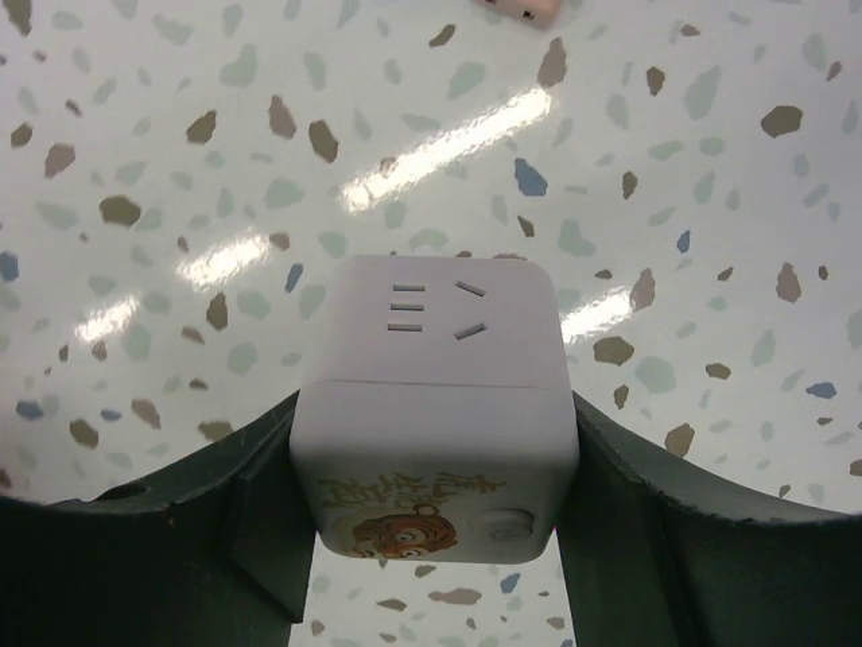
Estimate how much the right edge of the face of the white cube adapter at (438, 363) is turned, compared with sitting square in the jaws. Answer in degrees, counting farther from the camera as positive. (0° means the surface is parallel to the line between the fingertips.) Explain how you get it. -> Normal (right, down, forward): [0.02, -0.66, -0.75]
Line between the fingertips: [1.00, 0.00, -0.02]
Result: 2
